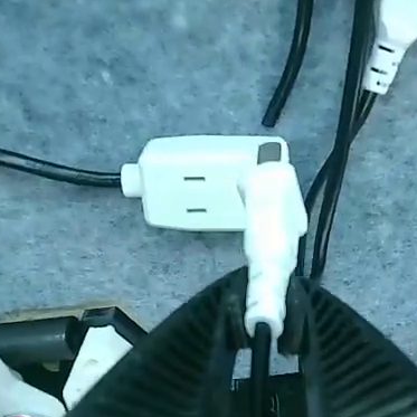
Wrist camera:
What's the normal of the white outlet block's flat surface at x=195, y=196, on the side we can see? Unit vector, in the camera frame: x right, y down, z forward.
x=-0.13, y=0.45, z=-0.88

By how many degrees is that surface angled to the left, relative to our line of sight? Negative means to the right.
10

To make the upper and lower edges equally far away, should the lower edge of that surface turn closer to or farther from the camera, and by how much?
Turn it 26 deg closer to the camera

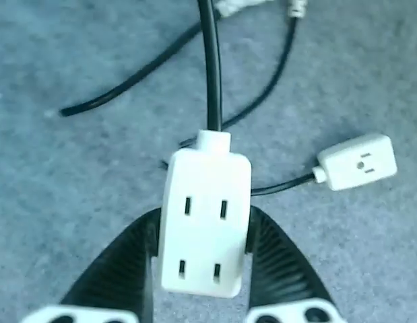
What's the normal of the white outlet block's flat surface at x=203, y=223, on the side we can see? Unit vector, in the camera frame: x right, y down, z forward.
x=-0.03, y=-0.01, z=-1.00

